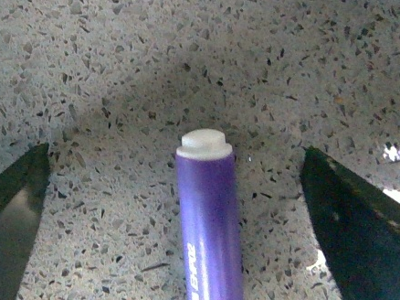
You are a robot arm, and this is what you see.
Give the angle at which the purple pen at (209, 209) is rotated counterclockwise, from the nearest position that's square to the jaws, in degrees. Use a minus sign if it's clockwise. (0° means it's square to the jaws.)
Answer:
7
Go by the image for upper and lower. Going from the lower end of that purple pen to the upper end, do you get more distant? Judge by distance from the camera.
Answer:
No
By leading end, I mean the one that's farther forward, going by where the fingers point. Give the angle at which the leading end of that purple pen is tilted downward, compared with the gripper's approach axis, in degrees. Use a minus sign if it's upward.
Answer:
-63
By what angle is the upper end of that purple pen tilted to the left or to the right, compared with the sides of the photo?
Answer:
4° to the left
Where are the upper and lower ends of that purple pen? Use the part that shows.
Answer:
(203, 129) and (216, 299)
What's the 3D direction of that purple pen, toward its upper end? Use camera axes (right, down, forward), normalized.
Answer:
[-0.06, -0.97, -0.24]
